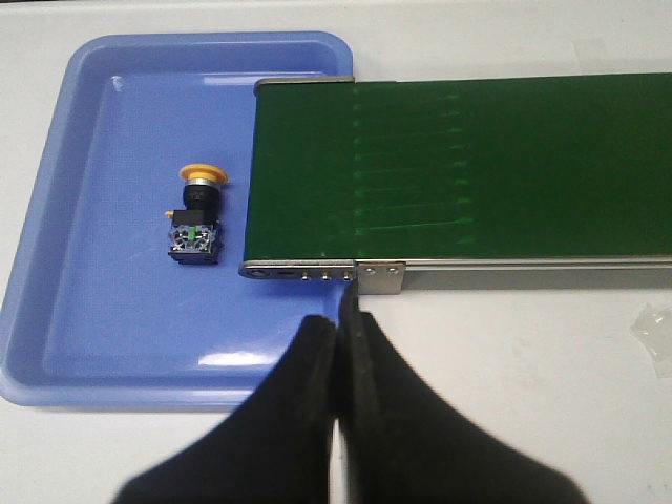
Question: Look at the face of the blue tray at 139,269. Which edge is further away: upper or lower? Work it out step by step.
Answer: Normal (right, down, forward): x=-0.04, y=-0.36, z=-0.93
Result: Upper

